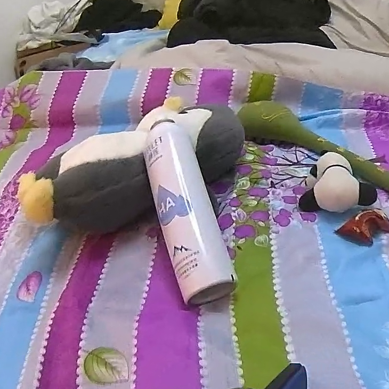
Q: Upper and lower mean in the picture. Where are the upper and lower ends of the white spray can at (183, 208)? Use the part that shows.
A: (160, 113) and (213, 301)
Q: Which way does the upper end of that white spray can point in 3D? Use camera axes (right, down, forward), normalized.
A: [-0.26, -0.82, 0.51]
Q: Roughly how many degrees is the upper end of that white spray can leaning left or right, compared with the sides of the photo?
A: Left by 16°
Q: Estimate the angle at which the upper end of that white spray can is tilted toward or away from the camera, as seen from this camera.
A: Away by 31°
